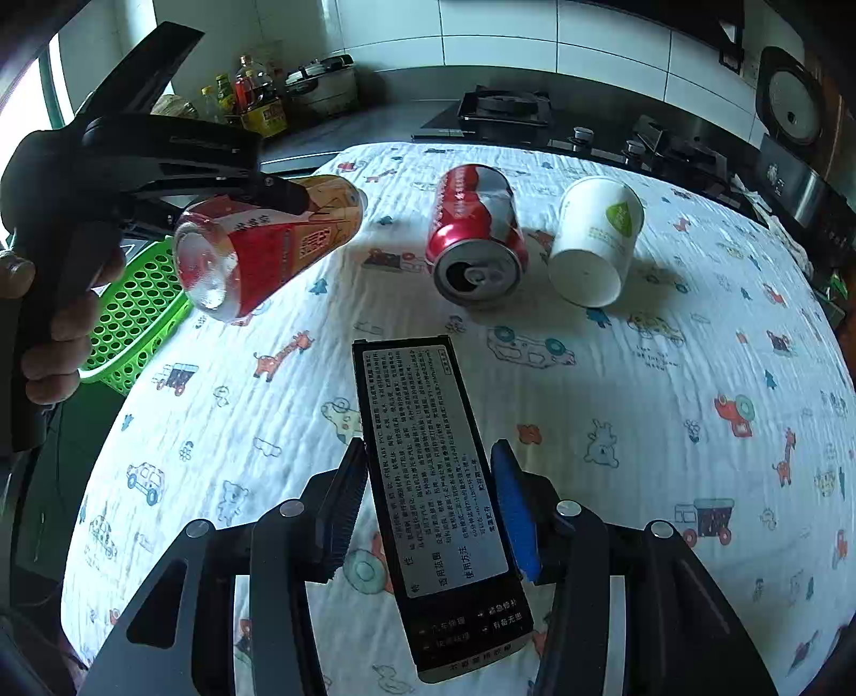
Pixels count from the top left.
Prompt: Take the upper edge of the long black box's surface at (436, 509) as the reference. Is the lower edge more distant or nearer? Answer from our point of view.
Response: nearer

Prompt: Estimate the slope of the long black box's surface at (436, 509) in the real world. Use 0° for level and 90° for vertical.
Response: 13°

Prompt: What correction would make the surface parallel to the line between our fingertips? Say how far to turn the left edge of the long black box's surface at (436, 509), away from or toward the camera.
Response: turn it 6° away from the camera

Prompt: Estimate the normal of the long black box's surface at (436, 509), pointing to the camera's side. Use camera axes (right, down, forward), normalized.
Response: x=0.11, y=-0.68, z=-0.72

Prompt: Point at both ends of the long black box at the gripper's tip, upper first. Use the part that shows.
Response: (401, 329) and (479, 674)

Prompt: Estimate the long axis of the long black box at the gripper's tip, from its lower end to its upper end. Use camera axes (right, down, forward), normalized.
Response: x=-0.20, y=-0.73, z=0.66

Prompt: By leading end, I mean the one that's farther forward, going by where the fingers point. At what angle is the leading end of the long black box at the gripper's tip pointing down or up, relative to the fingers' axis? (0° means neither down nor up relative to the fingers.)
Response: 36° up

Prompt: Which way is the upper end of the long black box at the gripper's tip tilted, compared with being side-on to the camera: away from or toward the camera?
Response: away

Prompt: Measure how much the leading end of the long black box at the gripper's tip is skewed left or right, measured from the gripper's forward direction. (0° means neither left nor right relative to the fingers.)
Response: 14° left

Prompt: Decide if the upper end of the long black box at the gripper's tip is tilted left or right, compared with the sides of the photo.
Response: left

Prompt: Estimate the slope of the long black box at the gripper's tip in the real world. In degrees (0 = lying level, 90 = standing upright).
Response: 3°

